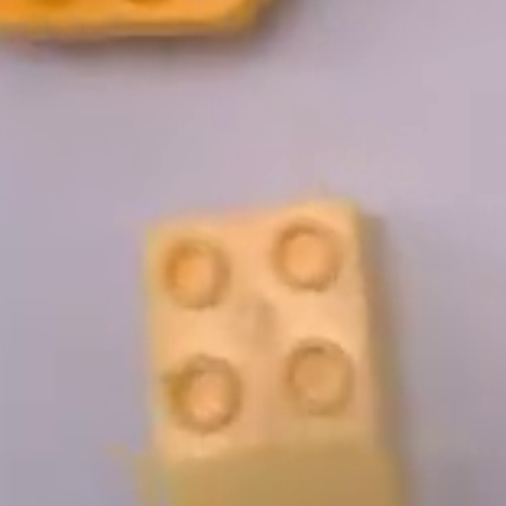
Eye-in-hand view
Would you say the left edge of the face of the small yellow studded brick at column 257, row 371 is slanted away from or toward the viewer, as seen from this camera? away
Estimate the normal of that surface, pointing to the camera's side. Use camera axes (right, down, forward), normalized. [-0.15, -0.15, -0.98]
